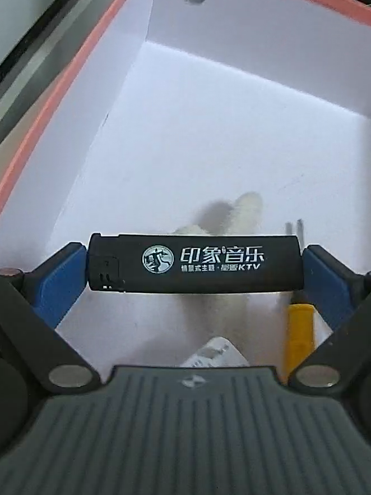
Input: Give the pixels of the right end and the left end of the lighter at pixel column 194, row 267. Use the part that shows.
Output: column 302, row 266 and column 85, row 263
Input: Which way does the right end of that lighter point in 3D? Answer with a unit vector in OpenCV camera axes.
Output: (1.00, 0.02, 0.04)
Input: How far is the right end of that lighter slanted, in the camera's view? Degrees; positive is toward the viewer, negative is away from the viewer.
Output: -4
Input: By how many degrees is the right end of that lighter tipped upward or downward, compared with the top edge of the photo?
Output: downward by 1°
